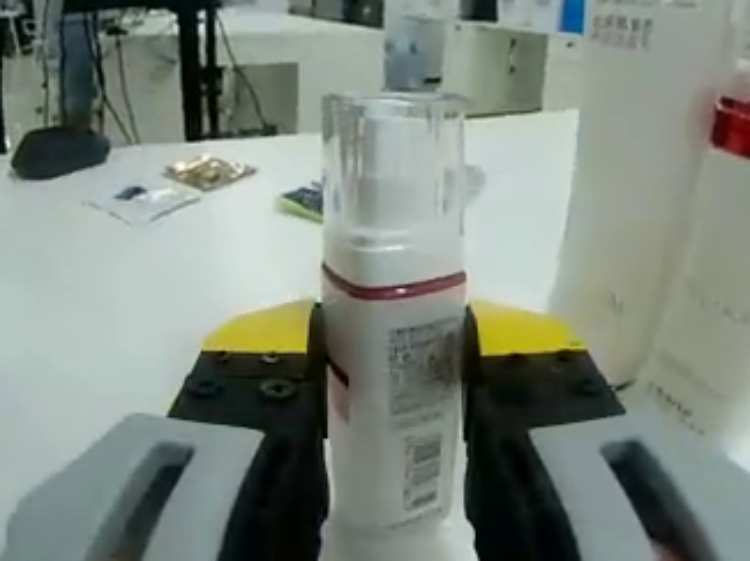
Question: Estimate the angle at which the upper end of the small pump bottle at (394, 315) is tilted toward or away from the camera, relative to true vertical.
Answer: Away by 11°.

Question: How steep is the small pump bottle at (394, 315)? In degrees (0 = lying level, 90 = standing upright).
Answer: 79°.

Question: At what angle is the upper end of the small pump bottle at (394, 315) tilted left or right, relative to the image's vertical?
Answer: Left by 1°.

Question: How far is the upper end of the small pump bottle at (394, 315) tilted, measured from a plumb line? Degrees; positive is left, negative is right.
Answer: 4

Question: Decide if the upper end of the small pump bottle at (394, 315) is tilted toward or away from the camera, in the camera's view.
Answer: Toward.

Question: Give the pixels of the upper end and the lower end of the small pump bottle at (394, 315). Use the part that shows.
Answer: (392, 93) and (397, 532)

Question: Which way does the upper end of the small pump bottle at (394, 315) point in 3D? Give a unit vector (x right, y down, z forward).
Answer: [-0.02, -0.92, -0.38]

